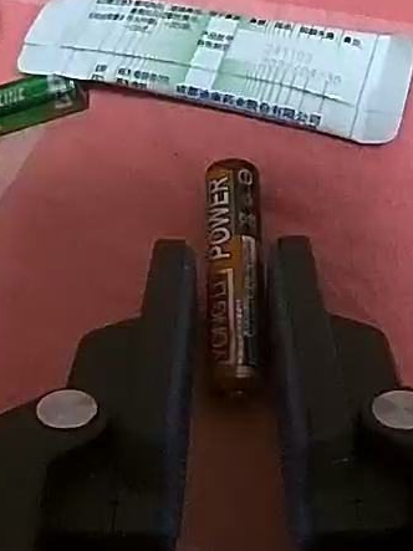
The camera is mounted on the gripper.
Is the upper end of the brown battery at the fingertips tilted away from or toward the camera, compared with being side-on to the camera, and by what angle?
away from the camera by 29 deg
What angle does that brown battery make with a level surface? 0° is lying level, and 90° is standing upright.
0 deg
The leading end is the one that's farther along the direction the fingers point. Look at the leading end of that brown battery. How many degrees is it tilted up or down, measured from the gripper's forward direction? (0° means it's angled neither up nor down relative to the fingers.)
up by 31 deg
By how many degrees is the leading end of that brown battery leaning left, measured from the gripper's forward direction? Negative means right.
0
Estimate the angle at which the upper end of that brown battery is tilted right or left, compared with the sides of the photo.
left by 1 deg
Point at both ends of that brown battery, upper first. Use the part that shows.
<231, 158> and <235, 396>
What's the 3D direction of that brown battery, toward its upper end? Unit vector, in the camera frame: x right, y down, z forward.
x=0.01, y=-0.88, z=0.48
